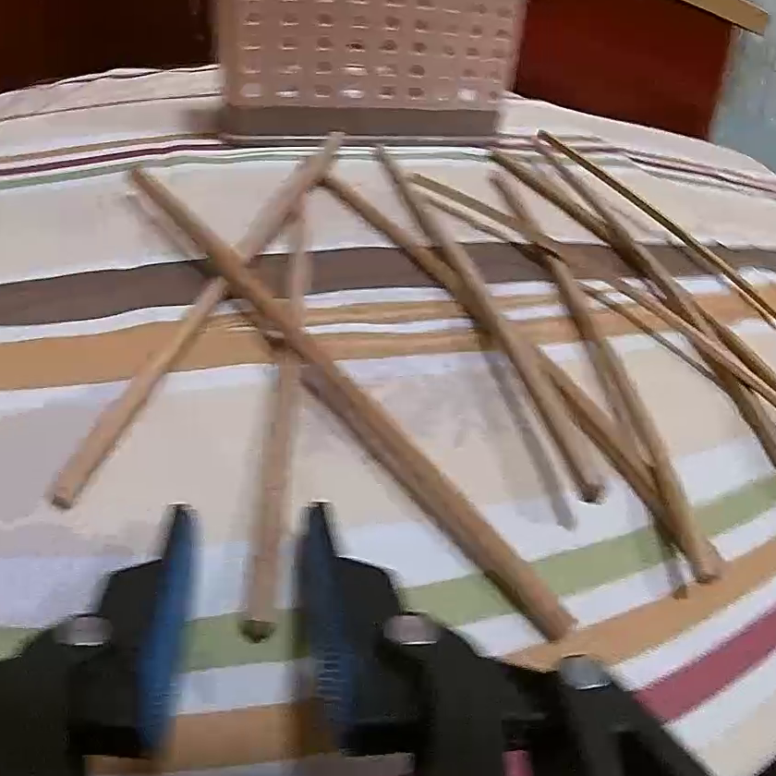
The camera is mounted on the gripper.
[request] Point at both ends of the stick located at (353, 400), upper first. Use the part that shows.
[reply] (134, 169) and (559, 639)
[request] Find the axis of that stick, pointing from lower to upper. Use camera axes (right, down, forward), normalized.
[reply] [-0.62, -0.63, 0.47]
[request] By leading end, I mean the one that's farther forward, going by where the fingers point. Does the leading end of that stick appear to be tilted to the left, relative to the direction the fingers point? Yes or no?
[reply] Yes.
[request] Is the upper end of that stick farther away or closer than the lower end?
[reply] Farther away.
